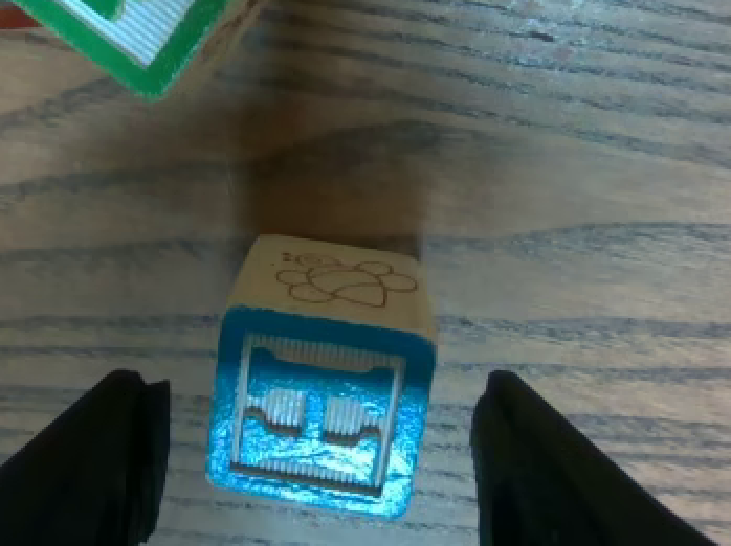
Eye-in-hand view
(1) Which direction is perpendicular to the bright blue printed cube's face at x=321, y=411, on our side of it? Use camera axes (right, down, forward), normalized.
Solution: [-0.01, 0.36, -0.93]
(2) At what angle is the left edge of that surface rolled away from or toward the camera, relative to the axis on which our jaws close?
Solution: Away from the camera by 6 deg
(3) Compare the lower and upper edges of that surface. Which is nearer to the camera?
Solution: The upper edge
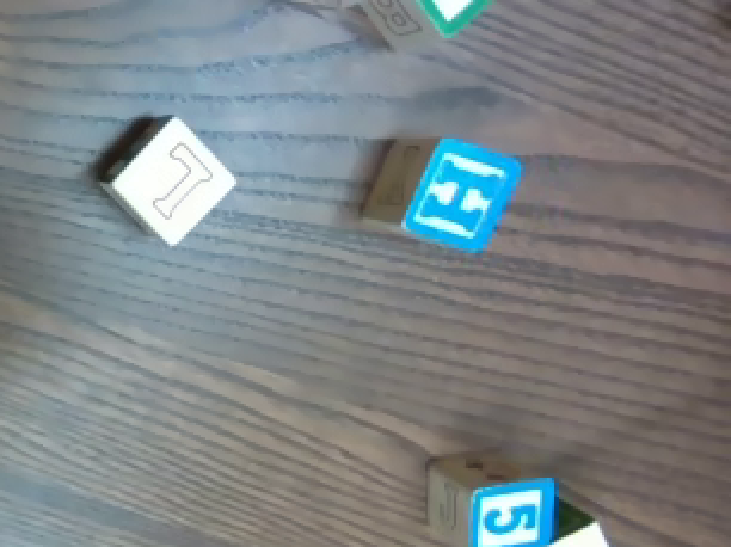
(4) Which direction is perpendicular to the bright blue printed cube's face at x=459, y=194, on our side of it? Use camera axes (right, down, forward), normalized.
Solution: [0.41, 0.17, -0.89]
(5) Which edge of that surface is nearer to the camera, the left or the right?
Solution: The left edge
